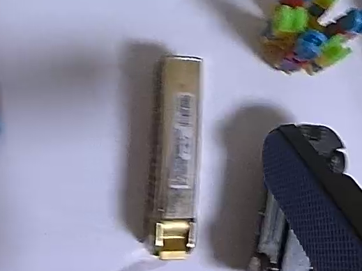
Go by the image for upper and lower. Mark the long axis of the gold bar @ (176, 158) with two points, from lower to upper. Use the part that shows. (170, 259) and (178, 55)
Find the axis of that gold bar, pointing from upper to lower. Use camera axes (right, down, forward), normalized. (-0.01, 1.00, -0.03)
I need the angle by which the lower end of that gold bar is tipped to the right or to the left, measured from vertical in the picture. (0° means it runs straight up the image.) left by 2°
